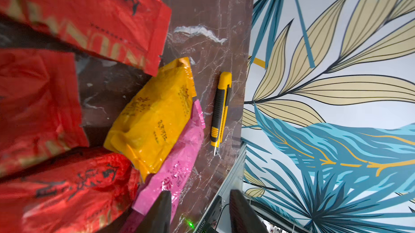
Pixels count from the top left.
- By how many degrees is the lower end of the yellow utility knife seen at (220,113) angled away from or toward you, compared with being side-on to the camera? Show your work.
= Ends: lower (213,155); upper (226,71)
Axis, upper to lower (right, down, forward): x=-0.14, y=0.95, z=0.29
Result: Away by 16 degrees
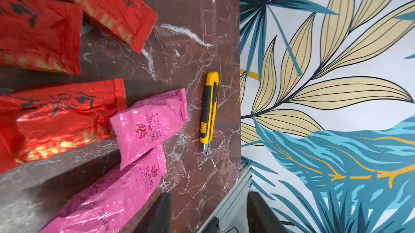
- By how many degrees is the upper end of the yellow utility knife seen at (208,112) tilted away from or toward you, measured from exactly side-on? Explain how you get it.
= Ends: upper (213,71); lower (204,154)
Axis, lower to upper (right, down, forward): x=0.11, y=-0.99, z=-0.08
Result: Toward by 4 degrees
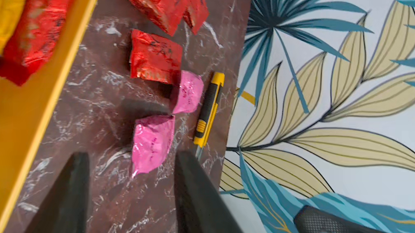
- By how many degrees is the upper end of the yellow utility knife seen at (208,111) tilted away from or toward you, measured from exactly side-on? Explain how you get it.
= Ends: upper (219,71); lower (196,154)
Axis, lower to upper (right, down, forward): x=0.32, y=-0.93, z=0.17
Result: Away by 11 degrees
